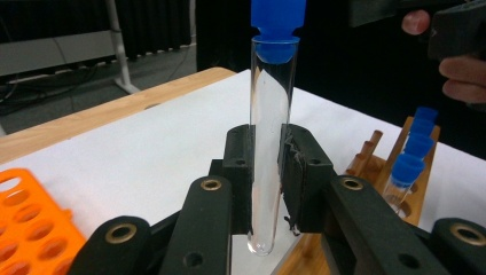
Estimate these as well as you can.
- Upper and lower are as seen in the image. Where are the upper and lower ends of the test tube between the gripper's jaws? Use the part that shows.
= 273,37 and 261,255
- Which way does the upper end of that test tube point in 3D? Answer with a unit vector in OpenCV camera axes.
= x=0.00, y=-0.87, z=-0.49
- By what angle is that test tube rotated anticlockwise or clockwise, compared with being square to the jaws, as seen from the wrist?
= 0 degrees
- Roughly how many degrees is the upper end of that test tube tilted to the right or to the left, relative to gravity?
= Left by 7 degrees
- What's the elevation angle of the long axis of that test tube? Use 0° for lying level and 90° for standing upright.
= 81 degrees
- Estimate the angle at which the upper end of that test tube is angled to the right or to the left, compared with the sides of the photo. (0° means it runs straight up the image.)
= Right by 3 degrees
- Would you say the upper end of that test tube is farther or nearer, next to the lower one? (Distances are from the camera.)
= Nearer
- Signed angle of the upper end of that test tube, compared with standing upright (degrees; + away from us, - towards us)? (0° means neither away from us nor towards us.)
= 6
